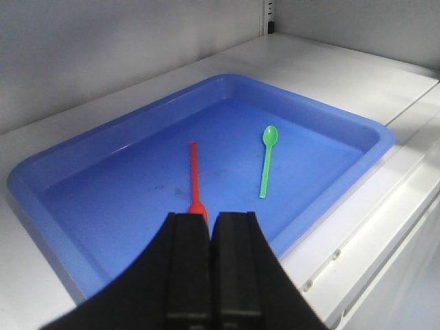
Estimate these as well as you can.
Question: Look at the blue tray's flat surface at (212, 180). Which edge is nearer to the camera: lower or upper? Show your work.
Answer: Normal (right, down, forward): [-0.03, -0.78, -0.63]
Result: lower

